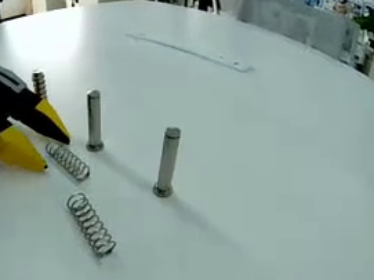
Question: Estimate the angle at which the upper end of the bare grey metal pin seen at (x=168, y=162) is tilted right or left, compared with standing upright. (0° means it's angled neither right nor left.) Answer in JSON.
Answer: {"direction": "left", "degrees": 1}

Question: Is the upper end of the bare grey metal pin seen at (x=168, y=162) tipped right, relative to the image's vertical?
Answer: Yes

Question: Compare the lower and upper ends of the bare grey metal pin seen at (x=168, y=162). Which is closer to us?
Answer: Upper

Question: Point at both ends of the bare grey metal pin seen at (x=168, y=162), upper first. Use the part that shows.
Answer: (x=173, y=127) and (x=161, y=197)

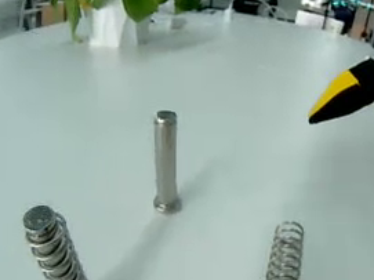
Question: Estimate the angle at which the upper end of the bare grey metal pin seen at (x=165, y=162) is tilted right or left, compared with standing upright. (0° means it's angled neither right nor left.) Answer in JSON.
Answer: {"direction": "none", "degrees": 0}

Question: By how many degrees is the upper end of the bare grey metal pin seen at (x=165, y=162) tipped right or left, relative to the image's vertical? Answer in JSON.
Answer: {"direction": "left", "degrees": 2}

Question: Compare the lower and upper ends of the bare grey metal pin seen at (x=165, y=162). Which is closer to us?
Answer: Upper

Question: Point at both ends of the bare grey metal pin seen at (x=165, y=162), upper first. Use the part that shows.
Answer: (x=165, y=110) and (x=168, y=213)

